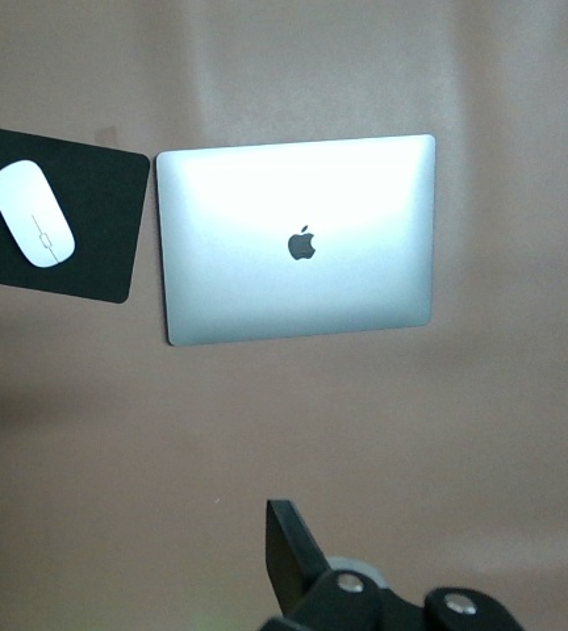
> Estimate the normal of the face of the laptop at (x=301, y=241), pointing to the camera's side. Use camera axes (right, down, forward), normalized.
x=0.29, y=0.18, z=-0.94
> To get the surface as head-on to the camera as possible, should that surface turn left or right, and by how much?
Turn it 19° left
